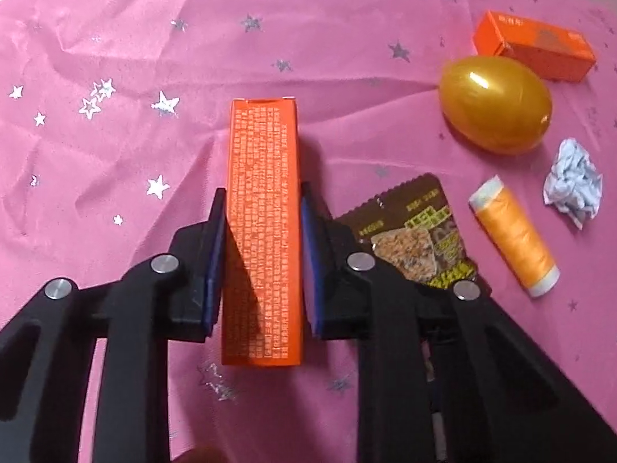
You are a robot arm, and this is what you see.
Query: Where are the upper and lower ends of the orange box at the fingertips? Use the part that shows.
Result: (261, 98) and (262, 366)
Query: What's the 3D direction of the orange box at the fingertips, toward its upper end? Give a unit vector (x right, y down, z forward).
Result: (-0.05, -0.98, 0.20)
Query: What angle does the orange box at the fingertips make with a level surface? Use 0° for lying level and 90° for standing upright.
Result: 2°.
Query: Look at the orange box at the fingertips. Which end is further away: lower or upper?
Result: The upper end.
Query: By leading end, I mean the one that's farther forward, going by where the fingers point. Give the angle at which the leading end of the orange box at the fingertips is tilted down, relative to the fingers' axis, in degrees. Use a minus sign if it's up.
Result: -43
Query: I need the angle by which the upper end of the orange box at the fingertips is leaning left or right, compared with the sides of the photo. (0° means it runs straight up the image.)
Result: 0°.
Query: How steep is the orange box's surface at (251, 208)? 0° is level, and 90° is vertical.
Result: 5°.
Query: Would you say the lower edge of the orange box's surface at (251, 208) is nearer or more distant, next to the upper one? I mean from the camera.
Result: Nearer.
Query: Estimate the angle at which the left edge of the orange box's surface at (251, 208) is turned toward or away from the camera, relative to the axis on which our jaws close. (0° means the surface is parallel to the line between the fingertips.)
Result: 6° away from the camera.
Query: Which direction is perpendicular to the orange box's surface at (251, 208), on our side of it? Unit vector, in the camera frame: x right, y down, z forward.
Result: (0.04, -0.22, -0.98)
